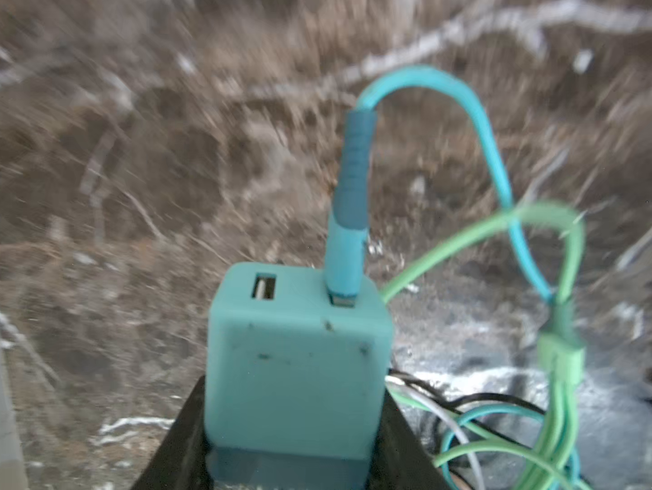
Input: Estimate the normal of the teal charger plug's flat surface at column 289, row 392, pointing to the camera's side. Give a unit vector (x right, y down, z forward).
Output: (0.10, 0.30, -0.95)
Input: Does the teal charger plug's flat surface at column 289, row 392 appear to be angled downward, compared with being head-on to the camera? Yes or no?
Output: Yes
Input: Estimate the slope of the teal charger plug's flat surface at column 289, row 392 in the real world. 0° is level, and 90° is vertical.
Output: 10 degrees
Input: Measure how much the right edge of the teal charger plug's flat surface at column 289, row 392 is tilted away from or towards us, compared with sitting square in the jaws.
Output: 2 degrees towards
